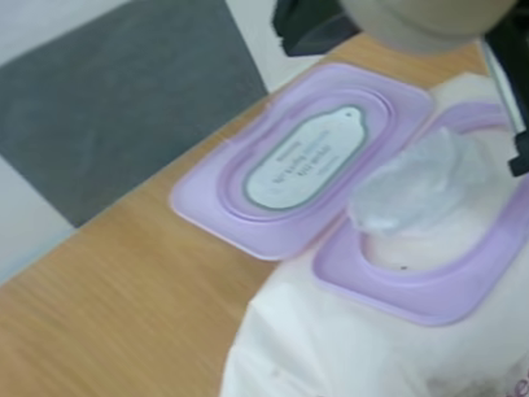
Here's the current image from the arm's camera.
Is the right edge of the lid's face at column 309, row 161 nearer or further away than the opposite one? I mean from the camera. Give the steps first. Normal (right, down, forward): x=-0.35, y=-0.68, z=-0.64
Result: Nearer
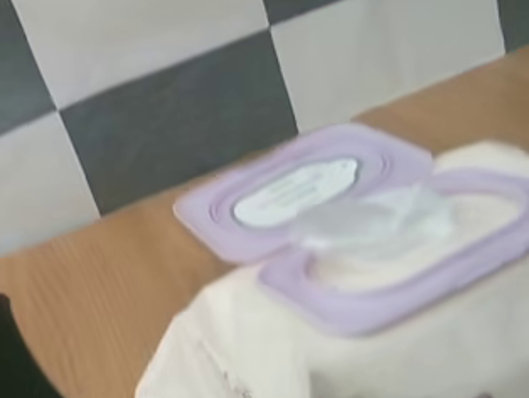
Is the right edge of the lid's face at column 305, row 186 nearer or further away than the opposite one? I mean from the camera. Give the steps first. Normal (right, down, forward): x=-0.22, y=-0.81, z=-0.54
Result: Nearer
